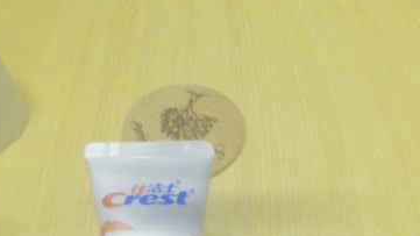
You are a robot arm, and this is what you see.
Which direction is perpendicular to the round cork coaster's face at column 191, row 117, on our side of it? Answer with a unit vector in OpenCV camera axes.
[-0.01, -0.67, -0.75]
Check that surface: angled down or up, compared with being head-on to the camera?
up
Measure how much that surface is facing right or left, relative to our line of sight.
left by 4 degrees
